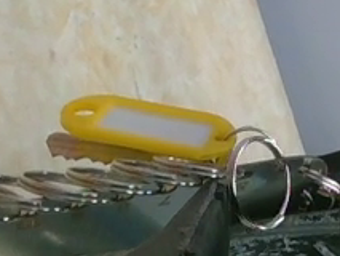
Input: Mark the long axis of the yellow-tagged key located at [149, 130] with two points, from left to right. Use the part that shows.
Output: [62, 111] and [233, 148]
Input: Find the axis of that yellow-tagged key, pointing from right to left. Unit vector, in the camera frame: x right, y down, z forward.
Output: x=-0.97, y=-0.22, z=-0.06
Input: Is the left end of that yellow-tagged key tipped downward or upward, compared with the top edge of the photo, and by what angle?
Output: up by 12°
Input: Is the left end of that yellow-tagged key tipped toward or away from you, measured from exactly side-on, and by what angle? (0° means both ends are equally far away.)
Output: toward by 2°
